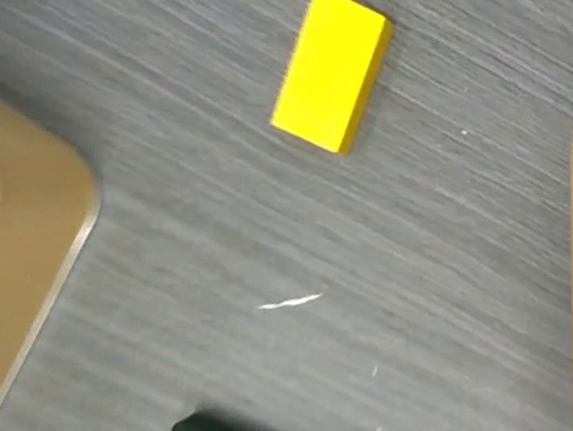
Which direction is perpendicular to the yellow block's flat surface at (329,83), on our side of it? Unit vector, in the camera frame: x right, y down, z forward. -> x=-0.37, y=0.01, z=-0.93
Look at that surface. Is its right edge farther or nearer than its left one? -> Nearer.
